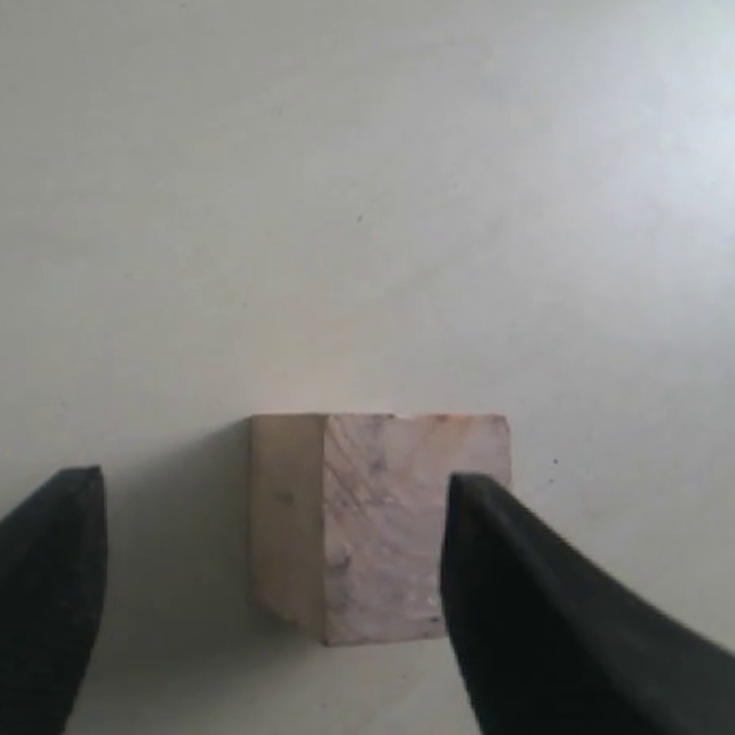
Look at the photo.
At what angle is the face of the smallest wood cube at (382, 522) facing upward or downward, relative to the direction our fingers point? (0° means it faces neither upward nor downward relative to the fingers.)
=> 30 degrees upward
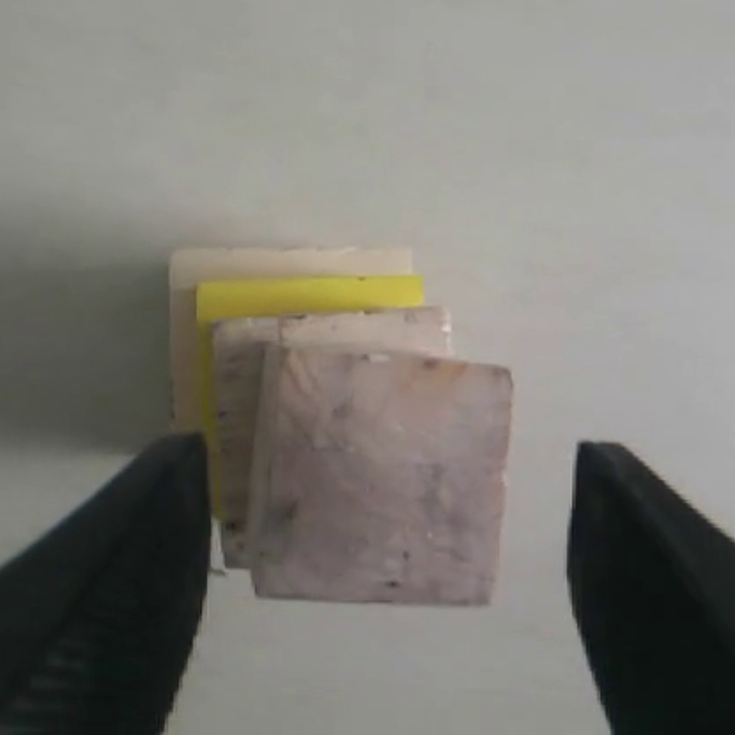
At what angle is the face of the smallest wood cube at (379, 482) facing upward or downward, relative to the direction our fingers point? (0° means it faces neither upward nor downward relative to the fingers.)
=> 22 degrees upward
